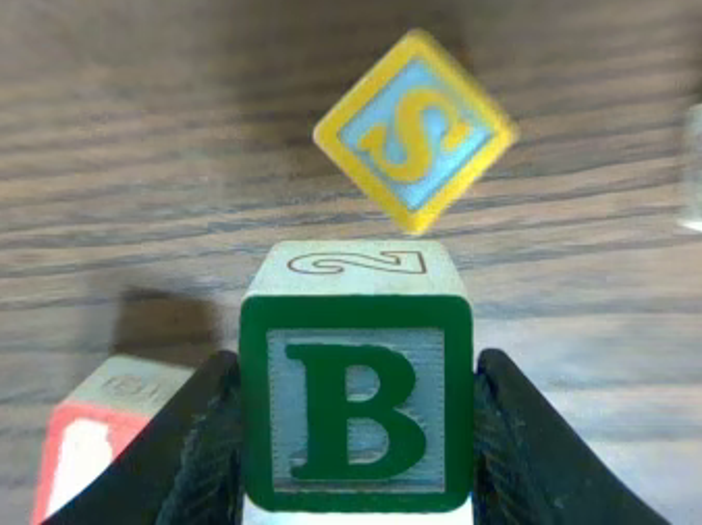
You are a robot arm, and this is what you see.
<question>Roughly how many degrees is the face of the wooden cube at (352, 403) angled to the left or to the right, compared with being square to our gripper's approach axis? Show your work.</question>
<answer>Normal (right, down, forward): x=-0.11, y=0.24, z=-0.97
Fingers: x=0.00, y=-0.58, z=0.82
Result: Left by 7°.</answer>
